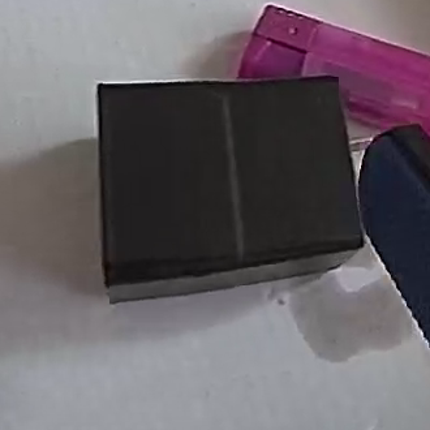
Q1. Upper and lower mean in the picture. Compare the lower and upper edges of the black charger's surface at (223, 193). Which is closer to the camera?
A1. The lower edge

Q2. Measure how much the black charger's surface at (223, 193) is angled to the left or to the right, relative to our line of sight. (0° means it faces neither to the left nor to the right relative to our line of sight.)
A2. 8 degrees to the right

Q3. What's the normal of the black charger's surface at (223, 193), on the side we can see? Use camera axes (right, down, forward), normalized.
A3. x=0.13, y=-0.26, z=-0.96

